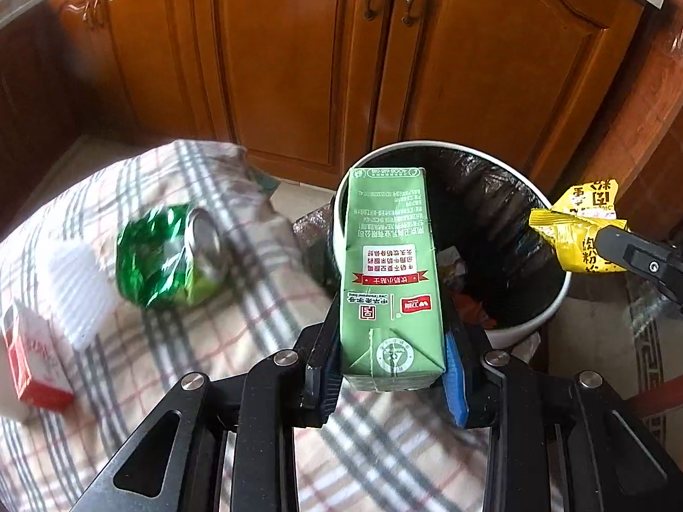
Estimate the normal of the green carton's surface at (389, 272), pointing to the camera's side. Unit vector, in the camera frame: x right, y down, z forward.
x=-0.08, y=-0.49, z=-0.87

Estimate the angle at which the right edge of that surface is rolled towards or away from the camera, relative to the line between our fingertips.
away from the camera by 2 degrees

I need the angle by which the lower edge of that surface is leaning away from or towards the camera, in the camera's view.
towards the camera by 26 degrees

